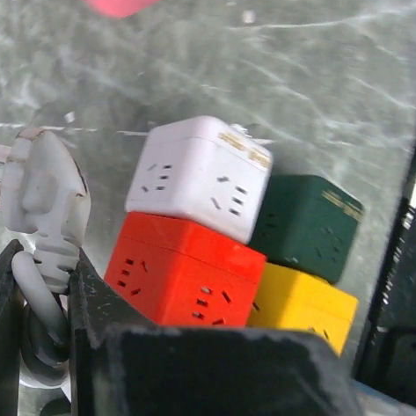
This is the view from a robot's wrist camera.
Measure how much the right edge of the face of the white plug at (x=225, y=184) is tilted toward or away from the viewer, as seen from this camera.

away from the viewer by 38°

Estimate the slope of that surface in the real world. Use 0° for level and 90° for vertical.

24°

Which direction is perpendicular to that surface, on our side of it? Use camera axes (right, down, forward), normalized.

(0.59, -0.01, -0.81)

